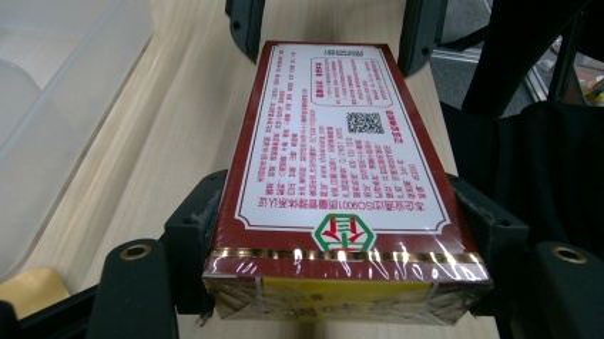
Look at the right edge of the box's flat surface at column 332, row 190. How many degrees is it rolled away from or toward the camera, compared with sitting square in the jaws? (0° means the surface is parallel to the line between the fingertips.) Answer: Away from the camera by 1°
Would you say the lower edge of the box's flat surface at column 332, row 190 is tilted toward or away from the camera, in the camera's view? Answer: Toward the camera
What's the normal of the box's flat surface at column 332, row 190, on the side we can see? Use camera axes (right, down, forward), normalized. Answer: x=0.01, y=-0.67, z=-0.74
